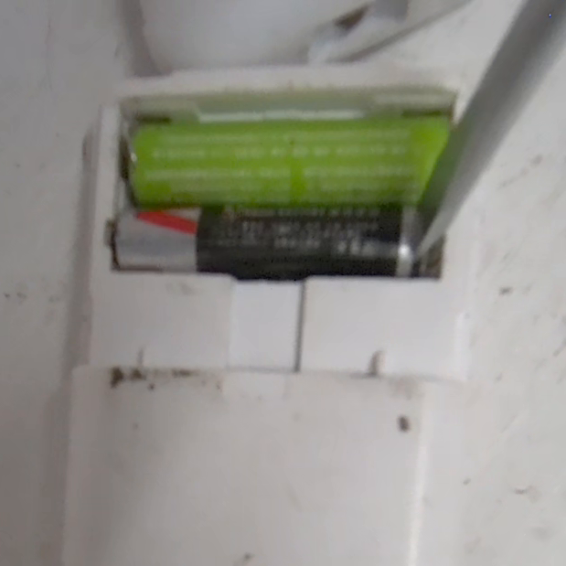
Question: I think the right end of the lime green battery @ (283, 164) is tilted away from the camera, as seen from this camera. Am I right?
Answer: no

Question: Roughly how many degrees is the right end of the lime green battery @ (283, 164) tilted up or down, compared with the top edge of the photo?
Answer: up by 1 degree

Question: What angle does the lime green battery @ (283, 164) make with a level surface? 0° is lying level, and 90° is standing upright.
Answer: 2 degrees

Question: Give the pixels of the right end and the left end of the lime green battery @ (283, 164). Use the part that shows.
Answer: (445, 161) and (127, 166)

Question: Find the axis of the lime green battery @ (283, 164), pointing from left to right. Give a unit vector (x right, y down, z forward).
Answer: (0.99, 0.04, -0.14)

